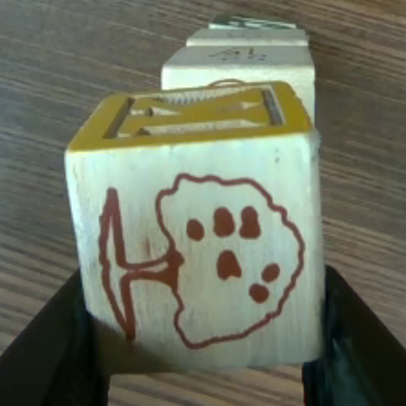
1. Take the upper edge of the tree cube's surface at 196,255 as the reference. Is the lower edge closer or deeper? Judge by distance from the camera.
Deeper
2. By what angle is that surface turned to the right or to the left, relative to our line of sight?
To the left by 1°
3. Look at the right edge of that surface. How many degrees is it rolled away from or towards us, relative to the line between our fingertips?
Away from us by 1°
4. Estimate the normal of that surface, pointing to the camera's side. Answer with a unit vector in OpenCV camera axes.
x=-0.01, y=0.31, z=-0.95
